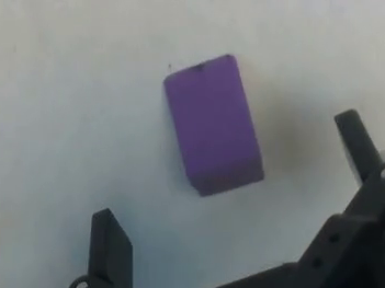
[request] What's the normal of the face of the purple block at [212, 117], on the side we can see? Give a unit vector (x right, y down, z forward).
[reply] [-0.21, -0.13, -0.97]
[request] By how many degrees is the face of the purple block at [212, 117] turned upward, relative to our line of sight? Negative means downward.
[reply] 10
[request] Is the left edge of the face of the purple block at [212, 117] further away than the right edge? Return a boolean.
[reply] true
